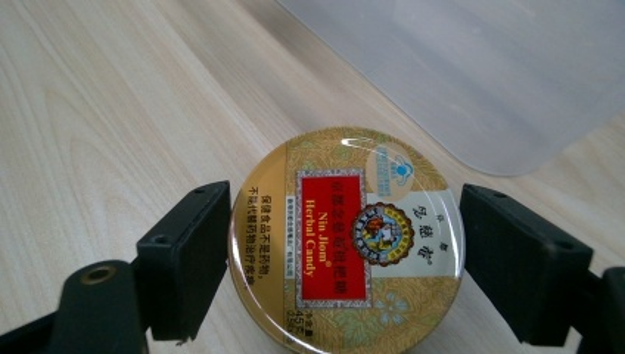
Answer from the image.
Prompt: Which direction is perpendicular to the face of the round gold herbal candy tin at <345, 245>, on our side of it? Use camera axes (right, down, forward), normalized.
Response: [-0.05, -0.33, -0.94]

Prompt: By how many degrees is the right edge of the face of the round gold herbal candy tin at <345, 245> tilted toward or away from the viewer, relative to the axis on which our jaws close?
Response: Toward by 3°.

